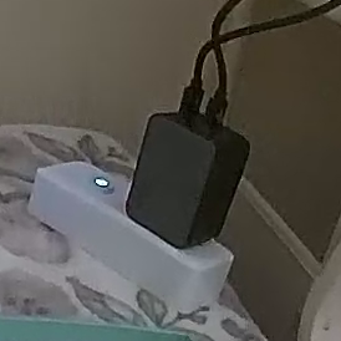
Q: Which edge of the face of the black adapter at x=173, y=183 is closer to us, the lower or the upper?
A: the upper edge
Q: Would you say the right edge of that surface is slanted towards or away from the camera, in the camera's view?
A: towards
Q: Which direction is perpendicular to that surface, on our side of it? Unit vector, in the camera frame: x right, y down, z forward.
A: [-0.51, 0.15, -0.85]
